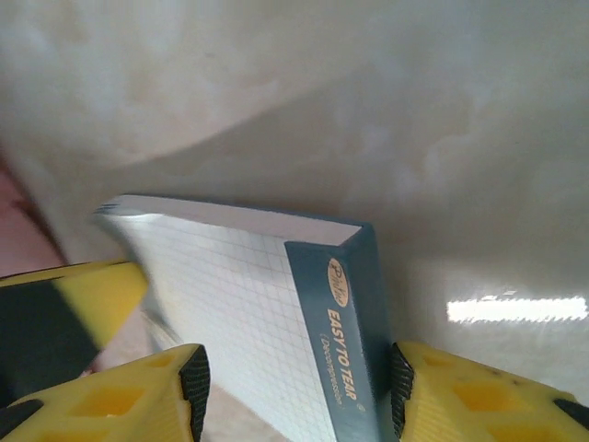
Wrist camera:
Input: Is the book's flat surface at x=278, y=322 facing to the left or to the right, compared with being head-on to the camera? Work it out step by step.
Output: Normal (right, down, forward): (-0.68, 0.36, -0.63)
Result: Left
